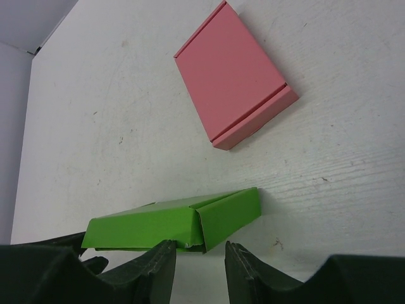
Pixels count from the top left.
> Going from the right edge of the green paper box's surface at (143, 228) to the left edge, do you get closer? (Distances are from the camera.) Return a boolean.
false
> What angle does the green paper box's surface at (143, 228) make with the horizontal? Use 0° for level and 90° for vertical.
10 deg
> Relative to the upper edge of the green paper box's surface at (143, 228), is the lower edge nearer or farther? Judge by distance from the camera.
nearer
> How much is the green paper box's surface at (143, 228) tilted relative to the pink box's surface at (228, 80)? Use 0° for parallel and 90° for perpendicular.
11 deg
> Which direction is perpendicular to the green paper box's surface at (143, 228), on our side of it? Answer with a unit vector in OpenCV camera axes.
[-0.65, -0.33, -0.68]
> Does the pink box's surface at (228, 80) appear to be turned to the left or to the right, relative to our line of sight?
left
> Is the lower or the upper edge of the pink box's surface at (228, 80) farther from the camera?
upper
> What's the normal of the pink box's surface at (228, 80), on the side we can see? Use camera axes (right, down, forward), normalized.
[-0.63, -0.17, -0.76]
